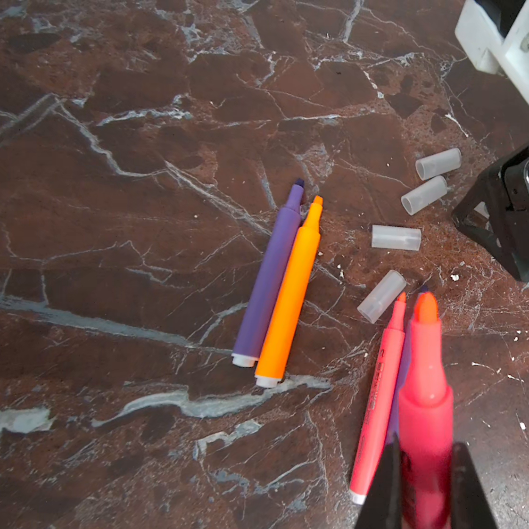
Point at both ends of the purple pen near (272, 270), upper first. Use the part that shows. (301, 179) and (241, 366)
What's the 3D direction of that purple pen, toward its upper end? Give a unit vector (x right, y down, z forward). [0.30, -0.93, 0.22]
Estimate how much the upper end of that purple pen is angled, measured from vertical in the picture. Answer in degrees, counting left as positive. -17
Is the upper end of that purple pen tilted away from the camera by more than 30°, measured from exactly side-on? nope
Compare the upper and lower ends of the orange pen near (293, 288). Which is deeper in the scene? the upper end
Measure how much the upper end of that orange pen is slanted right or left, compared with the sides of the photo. 16° right
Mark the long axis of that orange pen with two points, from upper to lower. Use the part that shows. (320, 196) and (265, 387)
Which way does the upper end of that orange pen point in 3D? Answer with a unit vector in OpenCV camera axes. [0.29, -0.93, 0.23]
